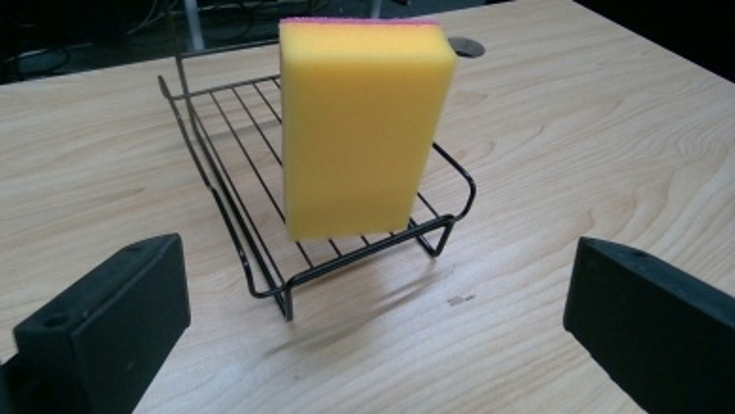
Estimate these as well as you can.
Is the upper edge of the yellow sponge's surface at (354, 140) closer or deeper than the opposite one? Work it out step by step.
Normal (right, down, forward): [0.22, 0.72, -0.66]
Result: closer
